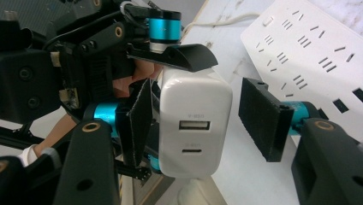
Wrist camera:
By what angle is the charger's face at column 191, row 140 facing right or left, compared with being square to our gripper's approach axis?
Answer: left by 2 degrees
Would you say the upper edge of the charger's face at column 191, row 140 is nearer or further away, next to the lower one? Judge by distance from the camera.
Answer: nearer
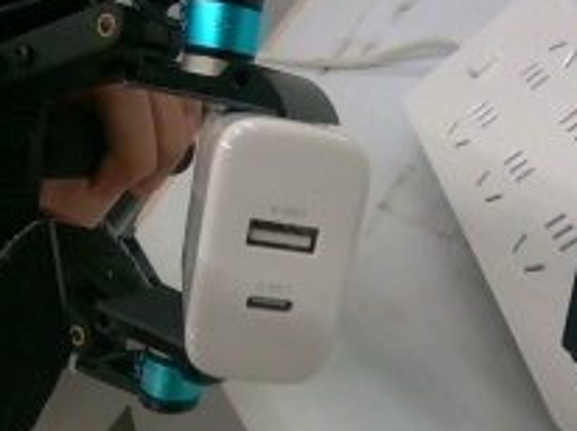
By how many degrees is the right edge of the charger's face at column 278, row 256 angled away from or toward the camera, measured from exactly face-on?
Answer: away by 4 degrees
